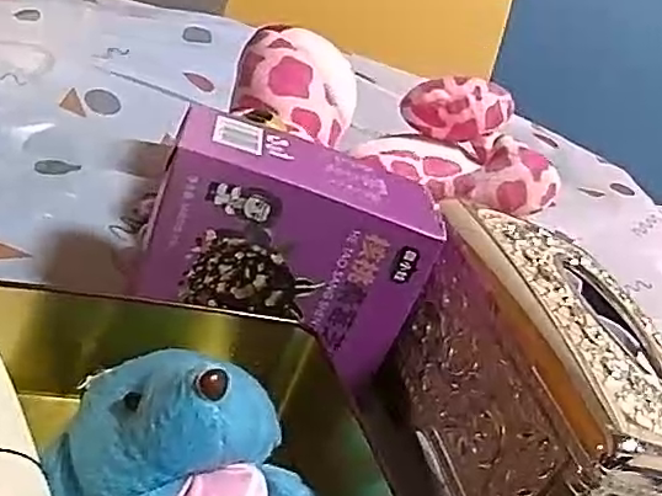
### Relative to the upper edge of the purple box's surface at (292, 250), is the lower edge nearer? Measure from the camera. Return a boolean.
False

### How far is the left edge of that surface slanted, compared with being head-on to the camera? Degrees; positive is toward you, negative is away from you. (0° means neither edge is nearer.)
1

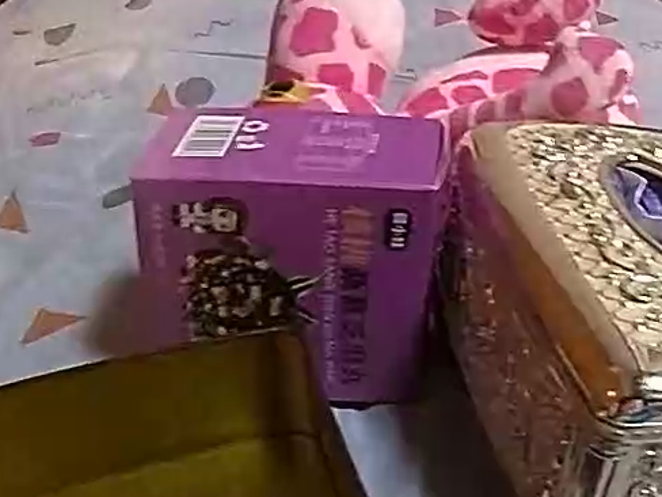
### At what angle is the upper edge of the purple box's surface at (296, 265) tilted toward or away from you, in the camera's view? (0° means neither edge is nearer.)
33° toward.

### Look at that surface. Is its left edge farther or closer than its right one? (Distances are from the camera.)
Farther.

